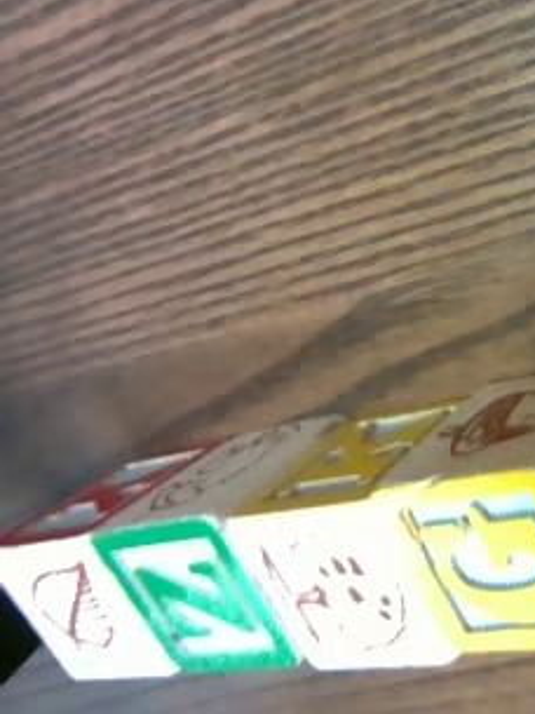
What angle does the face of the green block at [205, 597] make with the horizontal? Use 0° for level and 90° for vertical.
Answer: 2°
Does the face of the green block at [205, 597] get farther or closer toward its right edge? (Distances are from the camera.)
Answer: closer
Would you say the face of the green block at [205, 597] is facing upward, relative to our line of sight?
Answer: no
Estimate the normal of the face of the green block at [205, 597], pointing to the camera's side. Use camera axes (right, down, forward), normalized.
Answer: (-0.68, 0.41, -0.60)
